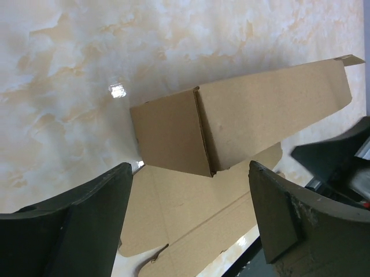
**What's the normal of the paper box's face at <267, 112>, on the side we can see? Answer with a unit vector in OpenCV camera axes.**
(0.54, -0.09, -0.84)

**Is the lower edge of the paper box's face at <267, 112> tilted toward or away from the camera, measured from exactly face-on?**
toward the camera

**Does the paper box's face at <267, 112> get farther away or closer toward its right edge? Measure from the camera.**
farther away

